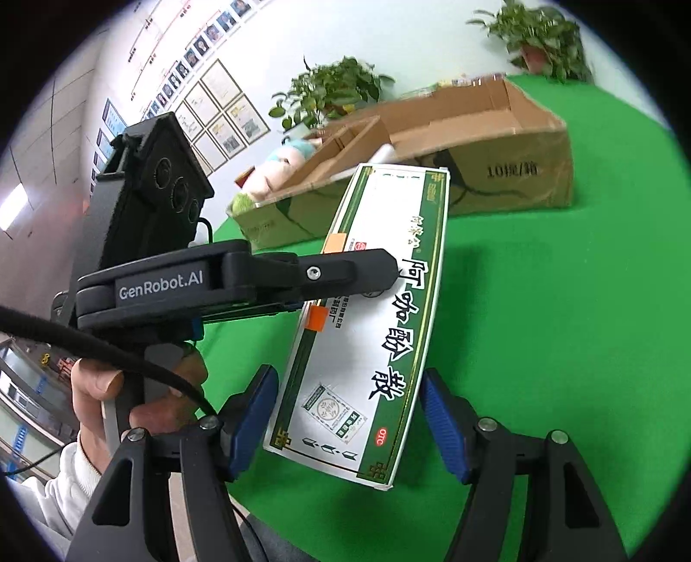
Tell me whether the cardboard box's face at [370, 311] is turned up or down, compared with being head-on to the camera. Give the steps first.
Normal (right, down, forward): (-0.20, -0.43, -0.88)
Result: up
